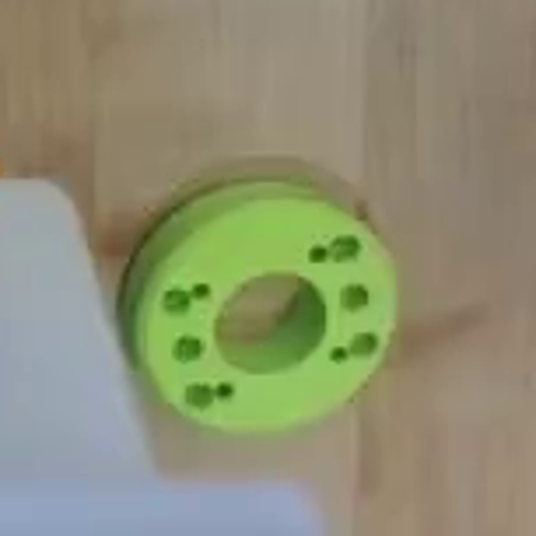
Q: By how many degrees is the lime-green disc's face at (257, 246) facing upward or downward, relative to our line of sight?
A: downward by 29°
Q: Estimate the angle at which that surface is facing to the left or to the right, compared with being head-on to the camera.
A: to the right by 27°
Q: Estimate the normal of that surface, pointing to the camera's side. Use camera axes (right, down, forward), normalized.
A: x=0.41, y=0.45, z=-0.79
